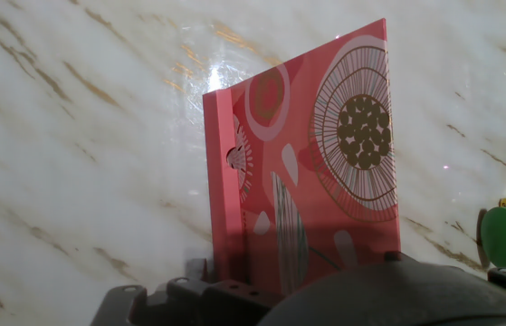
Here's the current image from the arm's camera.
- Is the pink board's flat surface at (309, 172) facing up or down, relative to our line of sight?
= Down.
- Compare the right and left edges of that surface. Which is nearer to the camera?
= Right.
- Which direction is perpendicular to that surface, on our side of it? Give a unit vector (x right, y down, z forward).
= x=-0.88, y=0.08, z=-0.48
